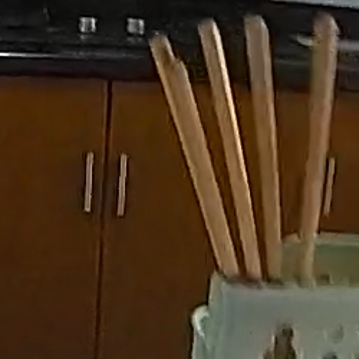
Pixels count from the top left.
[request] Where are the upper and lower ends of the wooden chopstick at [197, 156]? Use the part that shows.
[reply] [161, 33] and [231, 280]
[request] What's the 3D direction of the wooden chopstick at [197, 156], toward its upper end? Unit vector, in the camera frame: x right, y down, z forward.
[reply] (-0.23, -0.77, -0.60)
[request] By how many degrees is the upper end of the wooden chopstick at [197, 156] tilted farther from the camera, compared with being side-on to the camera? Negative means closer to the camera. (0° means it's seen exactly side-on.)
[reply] -36
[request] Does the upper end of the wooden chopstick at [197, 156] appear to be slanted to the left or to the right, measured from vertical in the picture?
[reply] To the left.
